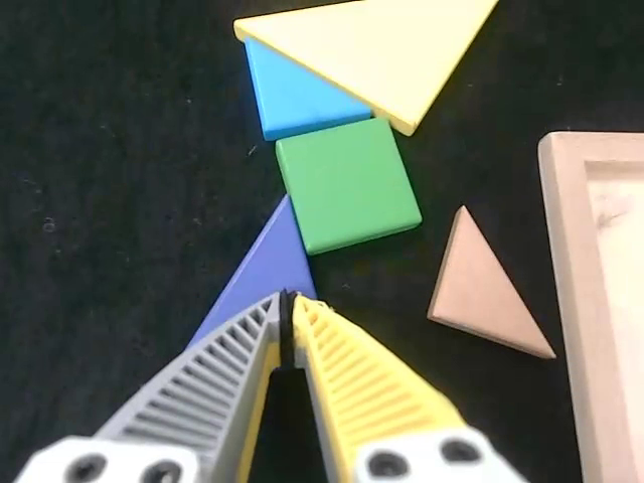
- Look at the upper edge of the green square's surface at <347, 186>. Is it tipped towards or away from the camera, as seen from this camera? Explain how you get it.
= Normal (right, down, forward): (0.08, -0.25, -0.96)
Result: Away
